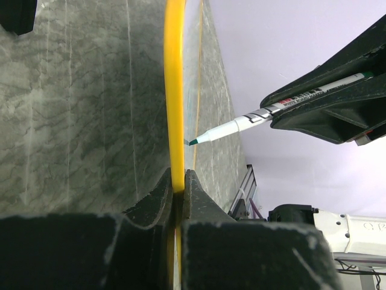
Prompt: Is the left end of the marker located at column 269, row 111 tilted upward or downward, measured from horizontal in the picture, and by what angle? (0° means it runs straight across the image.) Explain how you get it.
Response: Ends: left column 189, row 145; right column 370, row 69
Result: 23° down

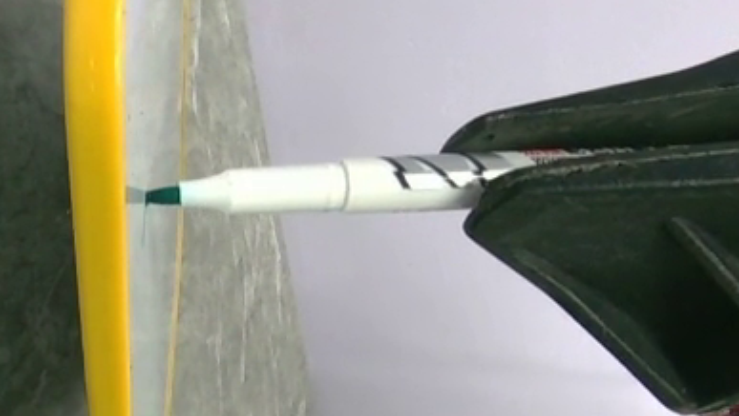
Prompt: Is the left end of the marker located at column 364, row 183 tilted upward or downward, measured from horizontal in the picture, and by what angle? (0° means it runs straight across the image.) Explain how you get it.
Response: Ends: left column 146, row 205; right column 619, row 157
Result: 6° down

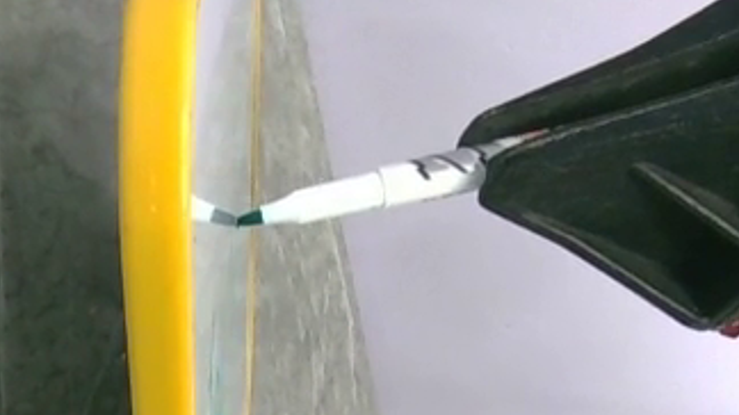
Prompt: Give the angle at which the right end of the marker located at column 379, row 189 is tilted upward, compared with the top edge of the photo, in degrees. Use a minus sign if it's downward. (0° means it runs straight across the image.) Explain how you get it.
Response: Ends: right column 529, row 154; left column 237, row 222
Result: 13

